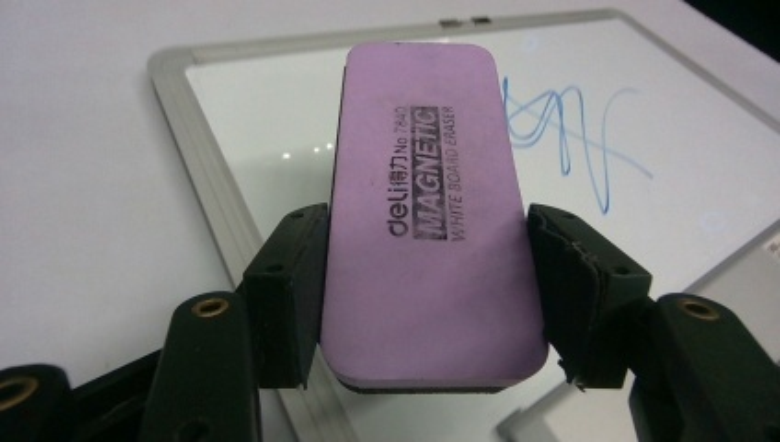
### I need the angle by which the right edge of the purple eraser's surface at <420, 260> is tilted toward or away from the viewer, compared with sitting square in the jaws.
4 deg away.

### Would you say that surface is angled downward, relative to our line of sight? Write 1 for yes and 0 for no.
0

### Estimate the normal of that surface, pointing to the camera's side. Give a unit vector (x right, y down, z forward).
x=0.06, y=-0.44, z=-0.90

